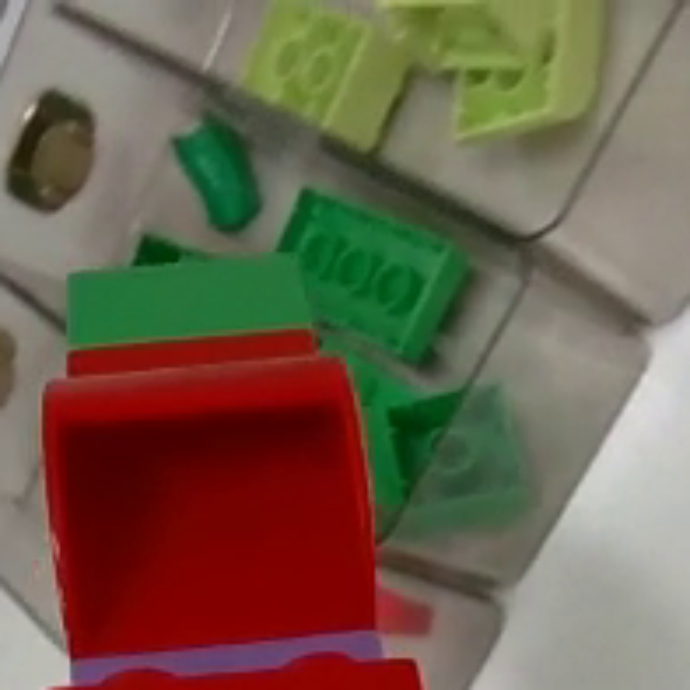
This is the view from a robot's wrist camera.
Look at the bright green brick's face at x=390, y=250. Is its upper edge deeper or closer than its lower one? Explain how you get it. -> Normal (right, down, forward): x=-0.64, y=-0.32, z=-0.69
Result: Deeper.
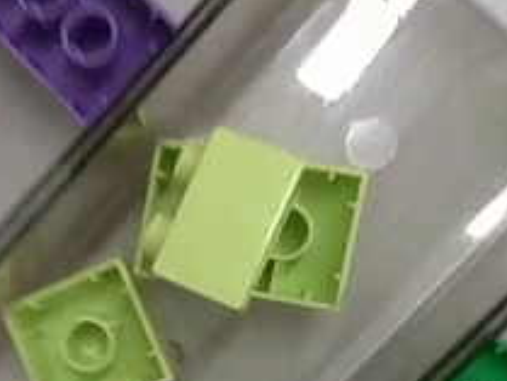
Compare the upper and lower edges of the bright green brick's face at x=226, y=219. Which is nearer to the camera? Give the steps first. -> Normal (right, down, forward): x=0.00, y=-0.18, z=-0.98
Result: Lower.
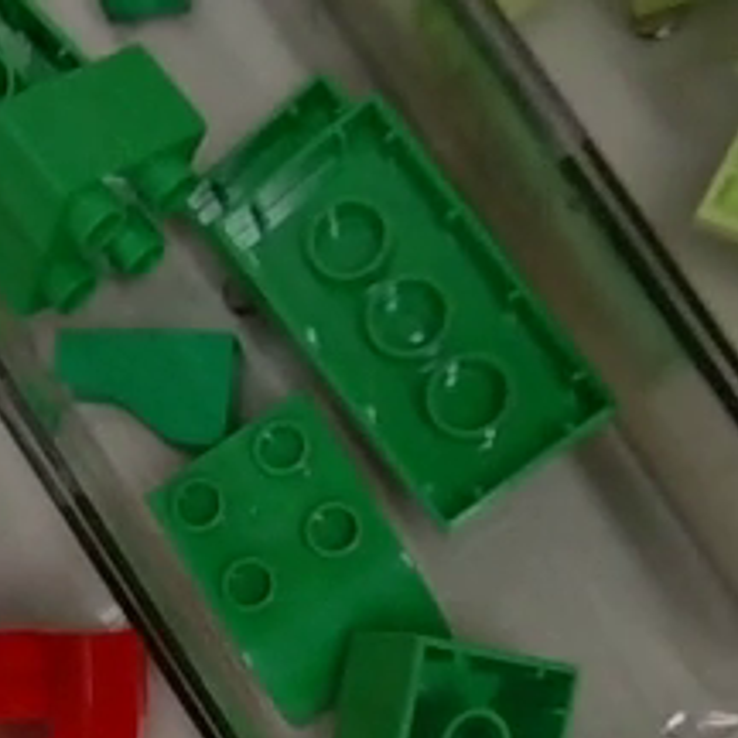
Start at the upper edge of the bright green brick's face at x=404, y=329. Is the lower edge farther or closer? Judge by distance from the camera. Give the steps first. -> Normal (right, down, forward): x=-0.04, y=-0.26, z=-0.97
Result: Closer.
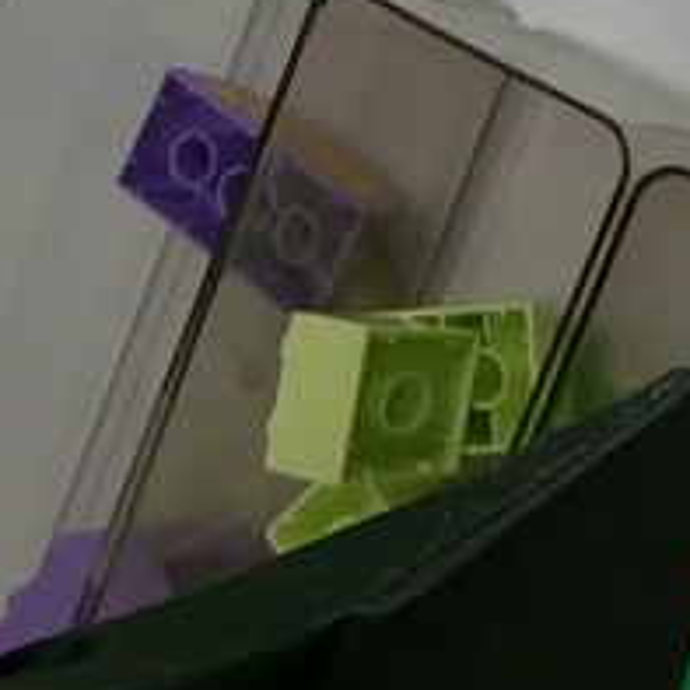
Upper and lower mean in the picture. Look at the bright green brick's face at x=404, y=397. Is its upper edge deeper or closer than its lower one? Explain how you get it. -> Normal (right, down, forward): x=0.70, y=0.22, z=-0.69
Result: Closer.
